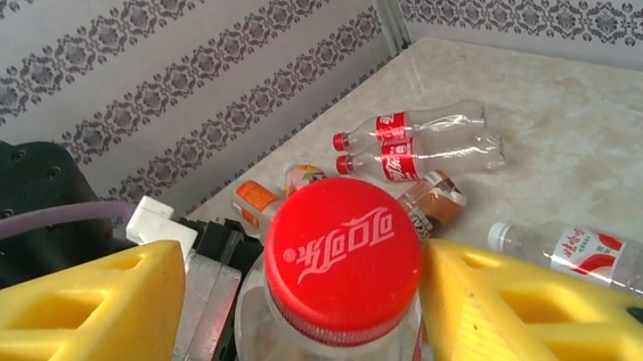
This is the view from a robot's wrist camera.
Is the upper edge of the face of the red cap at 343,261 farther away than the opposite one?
yes

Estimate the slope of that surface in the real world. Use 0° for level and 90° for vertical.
28°

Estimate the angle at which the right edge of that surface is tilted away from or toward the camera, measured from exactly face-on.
3° away

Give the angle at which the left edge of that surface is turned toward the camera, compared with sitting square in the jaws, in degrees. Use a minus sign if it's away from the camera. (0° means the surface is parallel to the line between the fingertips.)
-1

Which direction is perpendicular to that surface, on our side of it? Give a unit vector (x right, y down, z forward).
(0.01, -0.53, -0.85)

